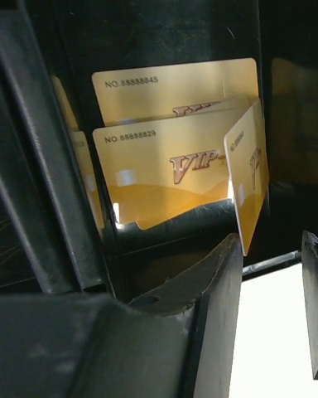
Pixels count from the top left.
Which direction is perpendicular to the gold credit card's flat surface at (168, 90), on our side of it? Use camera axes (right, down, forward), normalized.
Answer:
[0.15, 0.33, -0.93]
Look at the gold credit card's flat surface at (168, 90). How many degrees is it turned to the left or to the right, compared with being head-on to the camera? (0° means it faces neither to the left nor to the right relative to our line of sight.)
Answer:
10° right
